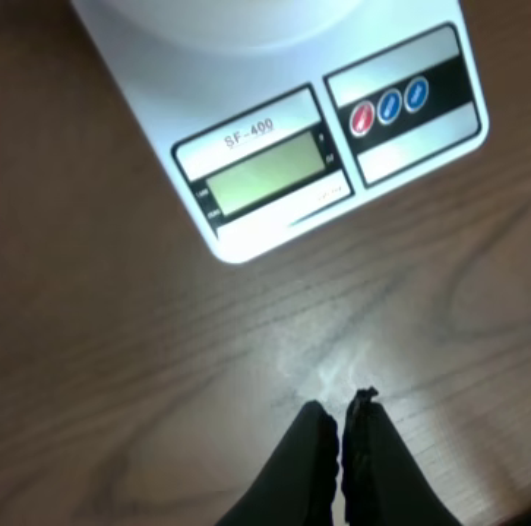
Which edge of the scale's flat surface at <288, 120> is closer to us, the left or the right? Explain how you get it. Normal (right, down, forward): [0.13, 0.32, -0.94]
Result: Left
